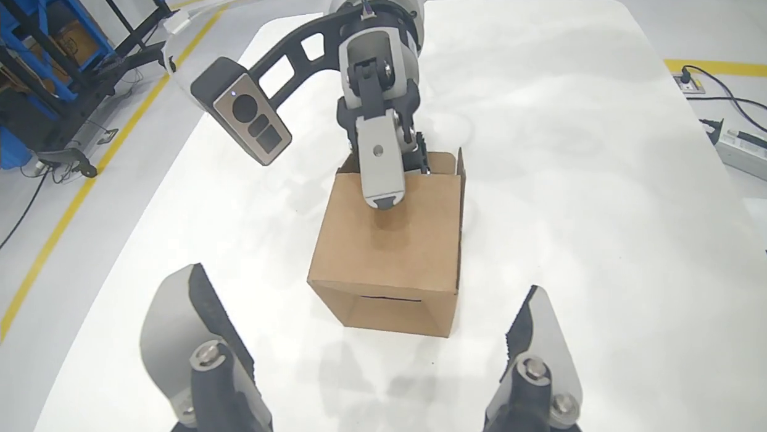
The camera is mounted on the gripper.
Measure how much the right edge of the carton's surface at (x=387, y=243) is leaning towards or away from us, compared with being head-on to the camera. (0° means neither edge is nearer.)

towards by 7°

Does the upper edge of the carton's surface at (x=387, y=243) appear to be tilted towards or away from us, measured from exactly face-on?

away

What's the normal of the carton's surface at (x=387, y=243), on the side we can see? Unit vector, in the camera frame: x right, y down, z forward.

[-0.12, -0.60, -0.79]

